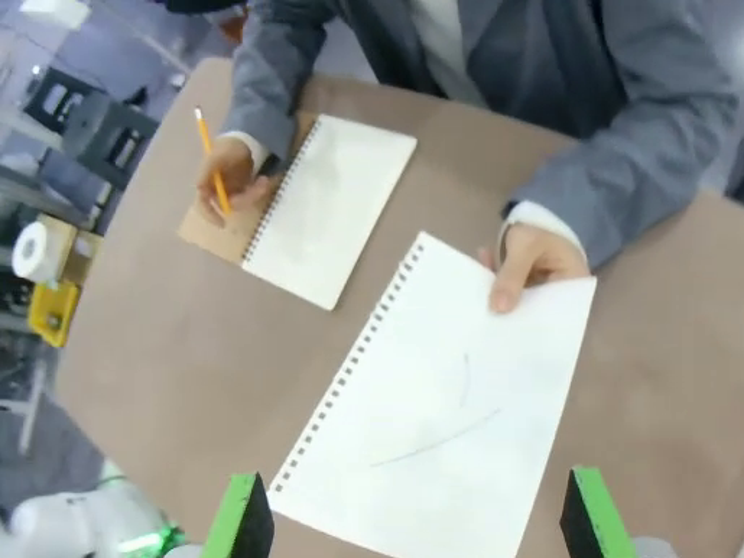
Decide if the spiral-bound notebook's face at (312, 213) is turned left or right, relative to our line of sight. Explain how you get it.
Normal (right, down, forward): (-0.42, -0.25, -0.87)
Result: left

